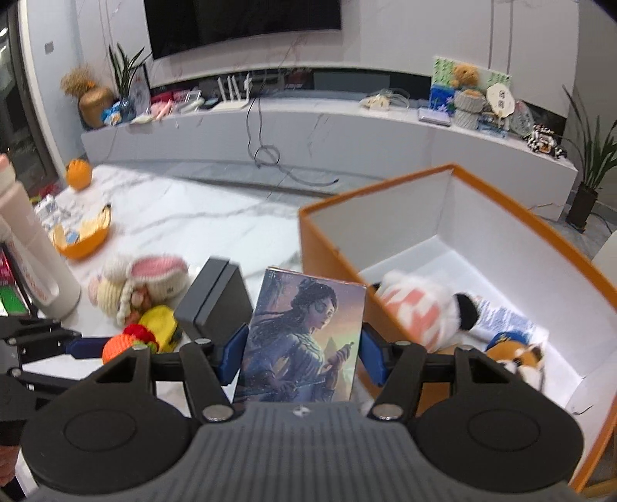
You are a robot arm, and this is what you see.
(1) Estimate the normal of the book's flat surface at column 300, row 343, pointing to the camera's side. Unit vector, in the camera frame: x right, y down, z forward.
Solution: (0.04, -0.51, -0.86)
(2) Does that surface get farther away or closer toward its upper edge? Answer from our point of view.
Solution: Farther away
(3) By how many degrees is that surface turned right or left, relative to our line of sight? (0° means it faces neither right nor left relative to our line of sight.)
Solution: 1 degree right
